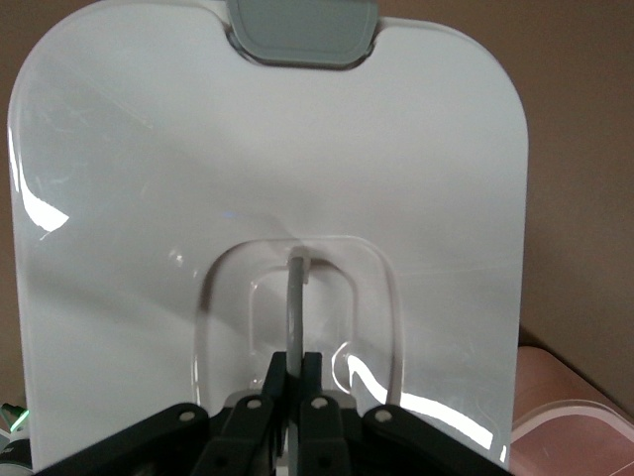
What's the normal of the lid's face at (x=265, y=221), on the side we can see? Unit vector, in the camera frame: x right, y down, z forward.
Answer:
x=0.11, y=0.13, z=-0.98
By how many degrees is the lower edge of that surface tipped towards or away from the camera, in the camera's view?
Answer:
5 deg away
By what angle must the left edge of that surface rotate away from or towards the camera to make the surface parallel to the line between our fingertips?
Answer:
turn it 7 deg away from the camera
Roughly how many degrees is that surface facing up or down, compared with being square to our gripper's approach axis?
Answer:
3 deg down
